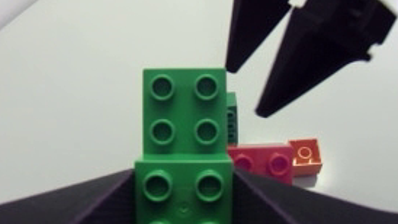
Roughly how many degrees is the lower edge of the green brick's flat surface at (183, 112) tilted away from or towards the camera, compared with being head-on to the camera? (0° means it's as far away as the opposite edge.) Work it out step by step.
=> Normal (right, down, forward): x=0.02, y=-0.08, z=-1.00
Result: 4 degrees towards
